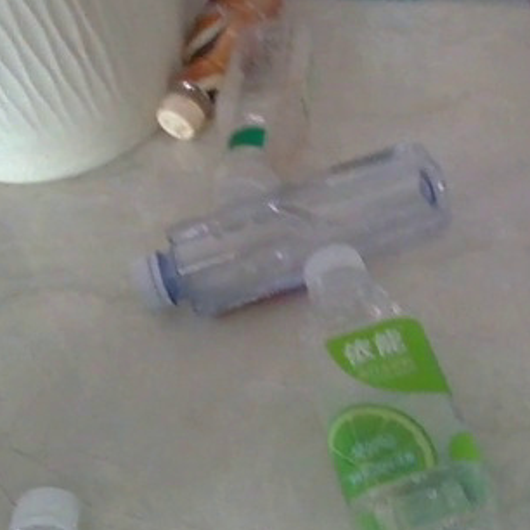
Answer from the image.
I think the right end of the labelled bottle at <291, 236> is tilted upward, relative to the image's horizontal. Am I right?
yep
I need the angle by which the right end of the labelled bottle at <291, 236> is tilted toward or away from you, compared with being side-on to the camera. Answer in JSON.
{"direction": "away", "degrees": 6}
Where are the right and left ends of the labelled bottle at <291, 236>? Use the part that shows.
<443, 177> and <140, 295>
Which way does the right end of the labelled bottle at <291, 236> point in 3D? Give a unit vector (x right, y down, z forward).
[0.93, -0.36, 0.04]
